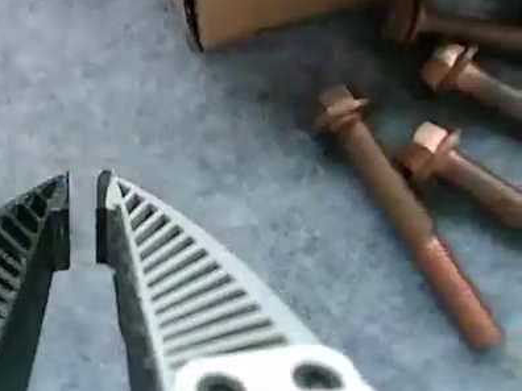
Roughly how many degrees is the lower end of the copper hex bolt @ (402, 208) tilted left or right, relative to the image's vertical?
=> Right by 33 degrees
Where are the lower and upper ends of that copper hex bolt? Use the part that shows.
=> (490, 347) and (325, 90)
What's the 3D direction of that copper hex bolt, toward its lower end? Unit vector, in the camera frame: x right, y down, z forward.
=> x=0.46, y=0.88, z=-0.15
